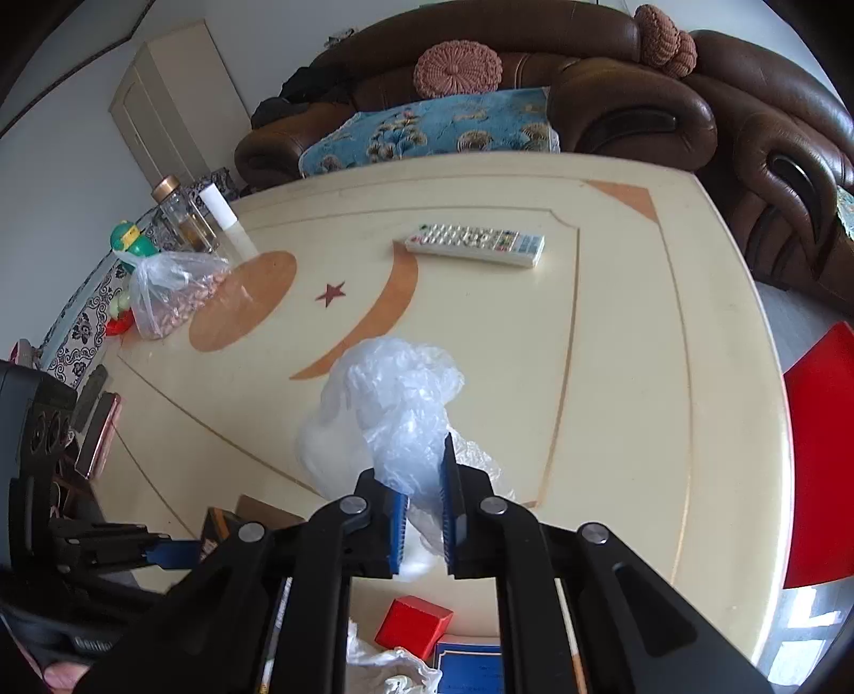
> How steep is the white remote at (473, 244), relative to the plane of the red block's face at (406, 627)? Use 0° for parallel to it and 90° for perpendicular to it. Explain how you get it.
Ends: right (543, 255); left (403, 237)
Axis, left to right (right, down, forward): (0.86, 0.24, -0.45)
Other normal: (-0.25, -0.58, -0.78)
Result: 0 deg
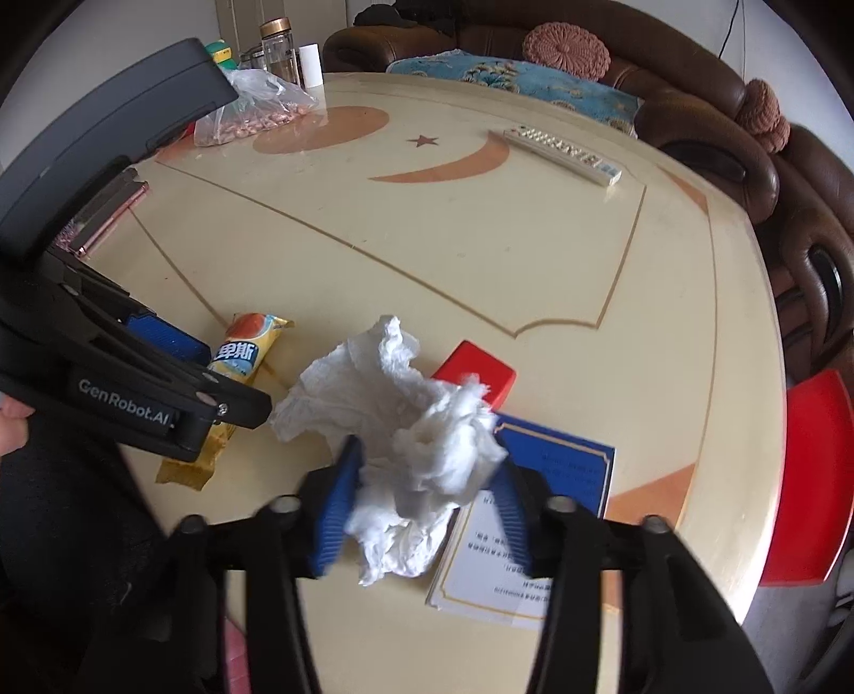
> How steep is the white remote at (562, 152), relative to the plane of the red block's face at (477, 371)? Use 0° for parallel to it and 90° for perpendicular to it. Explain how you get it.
Ends: right (618, 181); left (504, 128)
Axis, left to right (right, down, forward): (0.74, 0.58, -0.34)
Other normal: (0.01, -0.51, -0.86)
Result: 0 deg
